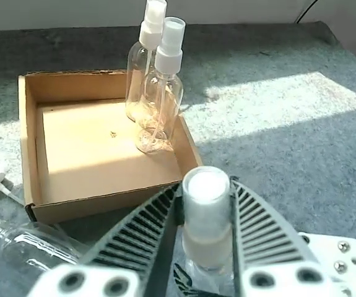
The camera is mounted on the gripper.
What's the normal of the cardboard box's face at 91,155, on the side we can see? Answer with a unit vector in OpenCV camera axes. (0.22, -0.58, -0.78)
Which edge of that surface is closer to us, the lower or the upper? Lower.
